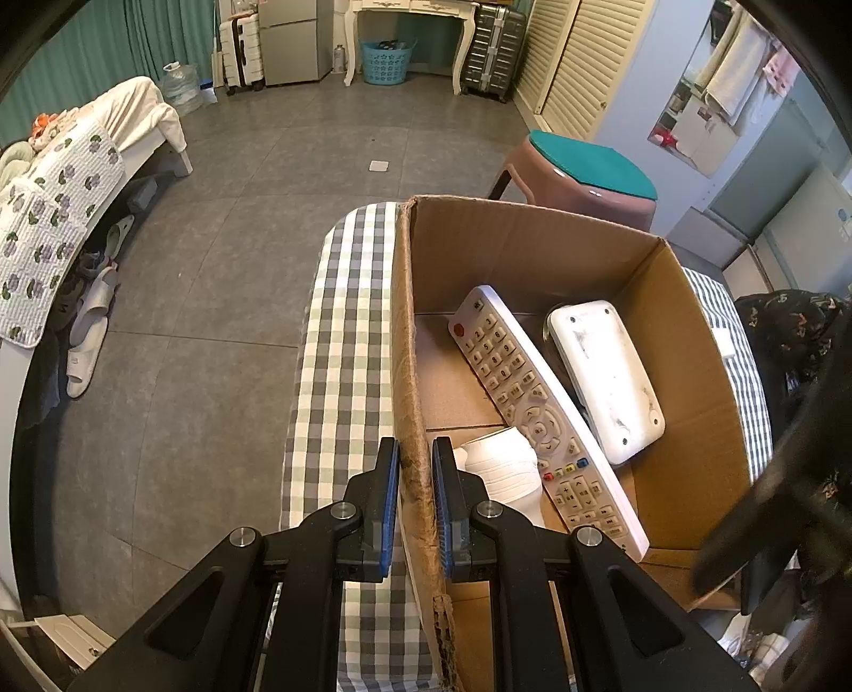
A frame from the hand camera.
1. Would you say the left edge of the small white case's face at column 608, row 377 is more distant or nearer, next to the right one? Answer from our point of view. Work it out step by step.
Normal (right, down, forward): [0.11, -0.45, -0.89]
Result: nearer
